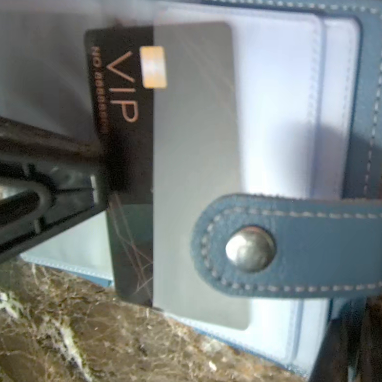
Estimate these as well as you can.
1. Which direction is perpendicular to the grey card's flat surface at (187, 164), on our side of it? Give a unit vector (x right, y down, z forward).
[-0.68, 0.25, -0.69]
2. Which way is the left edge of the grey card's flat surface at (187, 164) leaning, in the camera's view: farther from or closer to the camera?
Farther from the camera.
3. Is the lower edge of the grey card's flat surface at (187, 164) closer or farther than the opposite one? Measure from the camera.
Farther.
